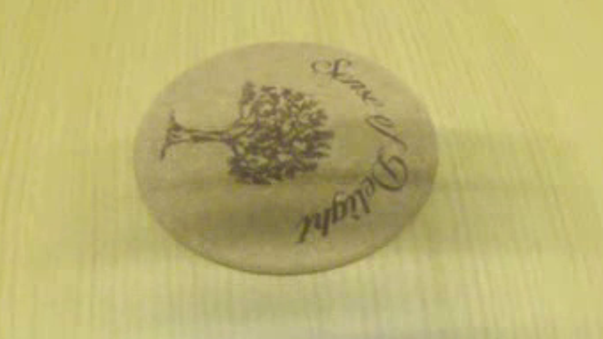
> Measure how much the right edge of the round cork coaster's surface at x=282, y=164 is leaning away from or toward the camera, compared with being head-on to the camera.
2 degrees toward the camera.
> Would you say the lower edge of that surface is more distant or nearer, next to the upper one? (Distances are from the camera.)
Nearer.
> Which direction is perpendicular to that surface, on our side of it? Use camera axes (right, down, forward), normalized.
[0.00, -0.52, -0.85]
